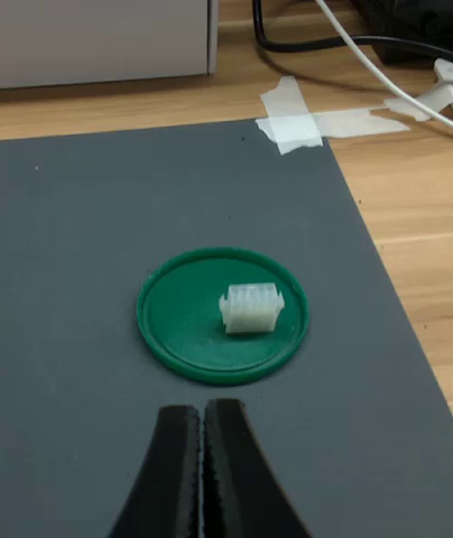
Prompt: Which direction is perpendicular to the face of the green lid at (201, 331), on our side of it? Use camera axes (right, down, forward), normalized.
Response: x=-0.01, y=-0.71, z=-0.71

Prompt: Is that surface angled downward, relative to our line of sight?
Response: no

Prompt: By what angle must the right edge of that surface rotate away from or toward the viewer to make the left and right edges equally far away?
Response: turn it 2° away from the viewer

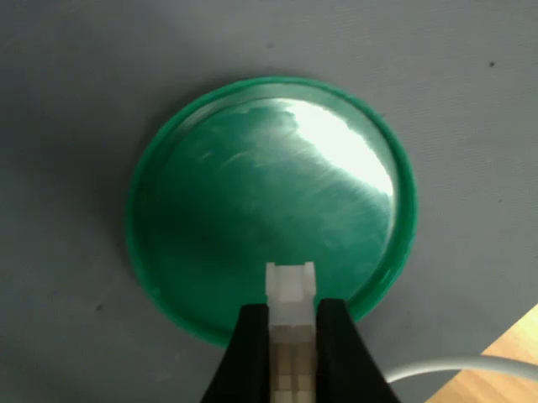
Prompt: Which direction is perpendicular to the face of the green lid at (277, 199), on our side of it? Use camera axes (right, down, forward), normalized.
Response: x=0.09, y=0.31, z=-0.95

